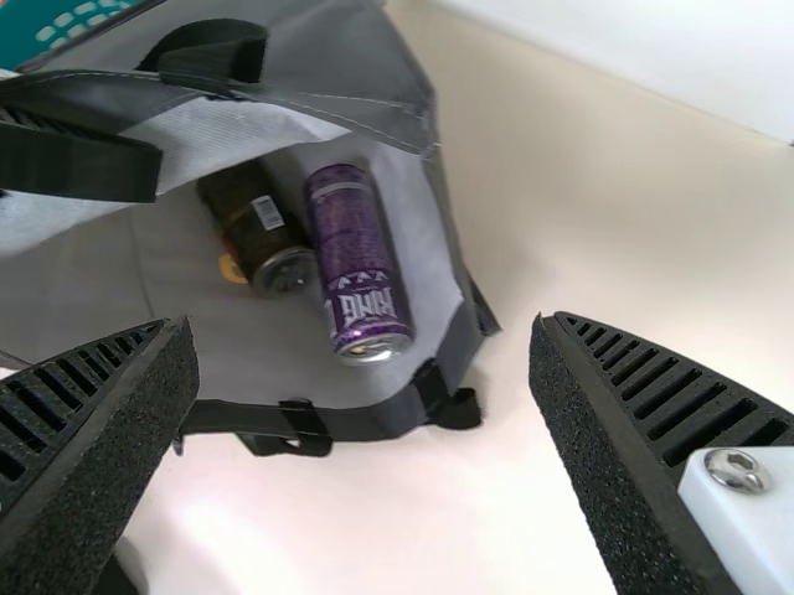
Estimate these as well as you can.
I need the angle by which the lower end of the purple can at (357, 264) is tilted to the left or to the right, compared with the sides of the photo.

12 deg right

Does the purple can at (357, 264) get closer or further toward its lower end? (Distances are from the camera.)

closer

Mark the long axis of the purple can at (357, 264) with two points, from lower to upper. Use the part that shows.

(378, 362) and (336, 164)

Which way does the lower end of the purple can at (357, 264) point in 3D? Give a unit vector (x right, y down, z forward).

(0.21, 0.88, -0.42)

